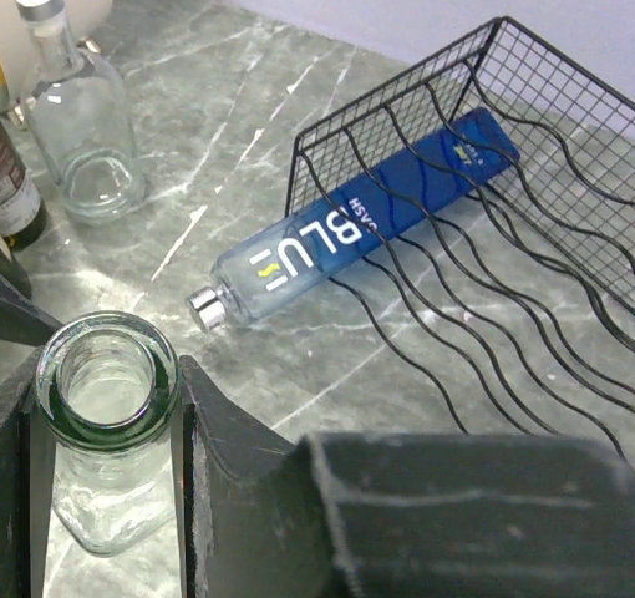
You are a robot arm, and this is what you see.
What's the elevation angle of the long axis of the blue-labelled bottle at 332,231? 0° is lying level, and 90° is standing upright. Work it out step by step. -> Ends: right 500,125; left 195,318
Axis, left to right (right, down, forward): [0.77, -0.52, 0.38]
Up: [0.14, -0.41, -0.90]
Result: 1°
